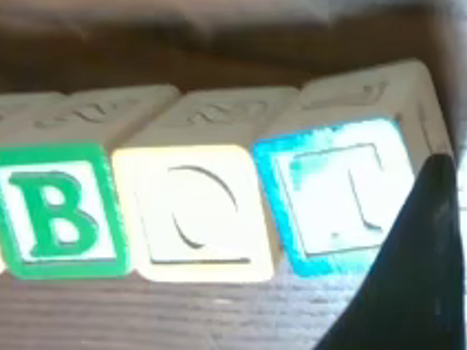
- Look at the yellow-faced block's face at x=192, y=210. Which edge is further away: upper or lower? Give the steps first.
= Normal (right, down, forward): (-0.41, 0.46, -0.79)
Result: Lower
